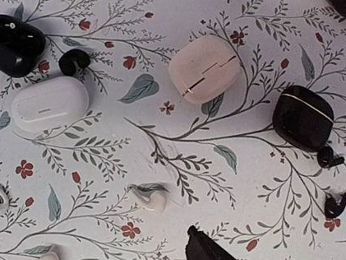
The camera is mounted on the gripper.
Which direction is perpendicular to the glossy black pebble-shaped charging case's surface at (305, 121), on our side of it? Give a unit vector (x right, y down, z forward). (-0.07, 0.12, -0.99)
